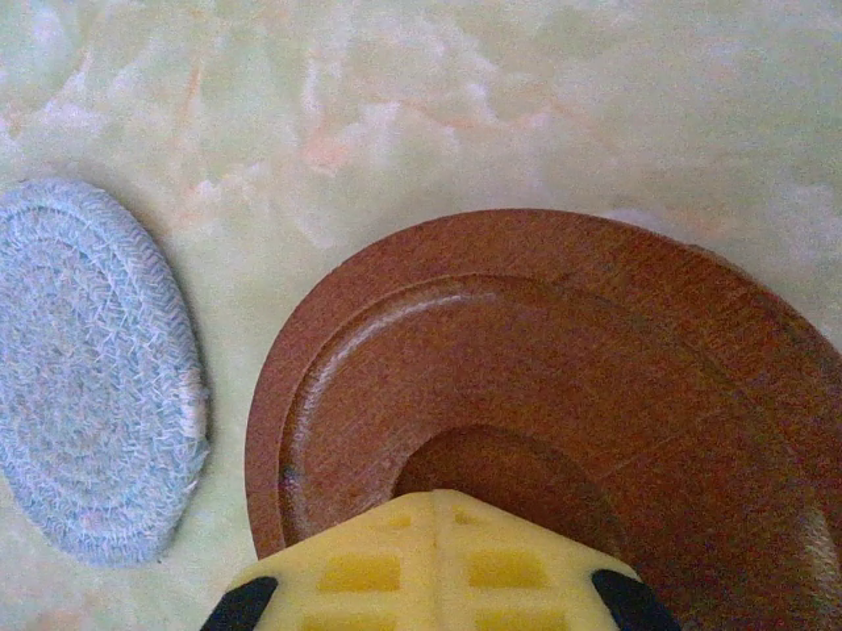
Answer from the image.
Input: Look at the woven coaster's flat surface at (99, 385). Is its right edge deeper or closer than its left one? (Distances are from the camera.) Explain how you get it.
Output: Normal (right, down, forward): [-0.45, 0.14, -0.88]
Result: Closer
